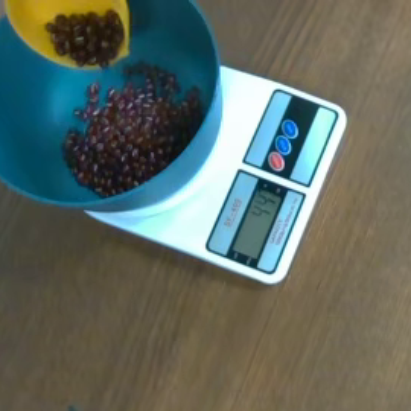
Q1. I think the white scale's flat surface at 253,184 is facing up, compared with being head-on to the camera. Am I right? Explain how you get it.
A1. Normal (right, down, forward): [-0.20, -0.31, -0.93]
Result: yes

